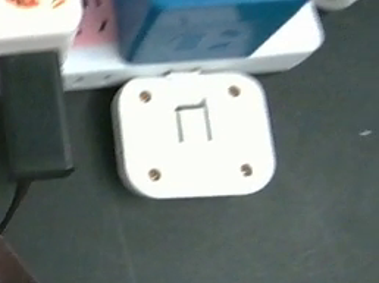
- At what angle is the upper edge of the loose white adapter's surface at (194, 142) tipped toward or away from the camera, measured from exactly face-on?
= Away from the camera by 9 degrees.
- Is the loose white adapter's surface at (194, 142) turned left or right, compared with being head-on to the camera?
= Right.
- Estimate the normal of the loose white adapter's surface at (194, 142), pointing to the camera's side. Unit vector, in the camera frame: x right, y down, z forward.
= x=0.30, y=-0.15, z=-0.94
